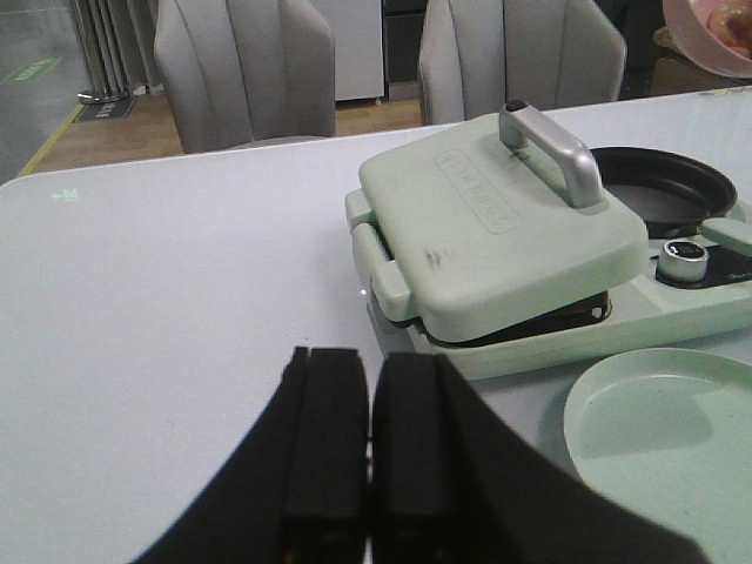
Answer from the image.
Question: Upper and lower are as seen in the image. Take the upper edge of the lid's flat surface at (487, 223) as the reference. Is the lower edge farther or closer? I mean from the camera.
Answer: closer

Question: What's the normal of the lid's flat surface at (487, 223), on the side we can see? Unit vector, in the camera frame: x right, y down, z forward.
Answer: (-0.28, -0.73, -0.62)

